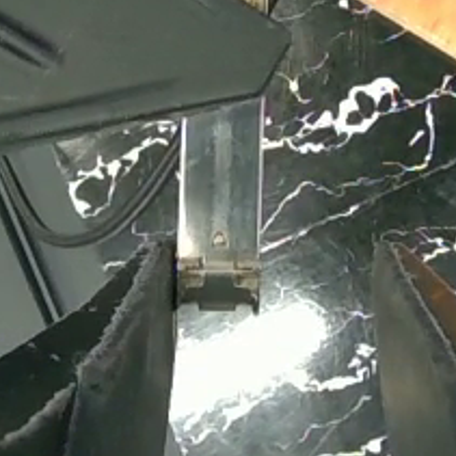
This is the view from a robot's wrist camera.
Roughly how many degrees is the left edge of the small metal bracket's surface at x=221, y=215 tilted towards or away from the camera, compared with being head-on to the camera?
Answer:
Towards by 1°.
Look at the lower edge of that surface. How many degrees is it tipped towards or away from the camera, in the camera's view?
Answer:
Towards by 1°.
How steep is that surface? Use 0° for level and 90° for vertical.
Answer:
10°.
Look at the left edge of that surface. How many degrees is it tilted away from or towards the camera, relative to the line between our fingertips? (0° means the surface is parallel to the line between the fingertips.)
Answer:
Towards by 6°.
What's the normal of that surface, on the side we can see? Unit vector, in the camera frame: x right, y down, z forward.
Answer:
x=0.03, y=0.00, z=-1.00
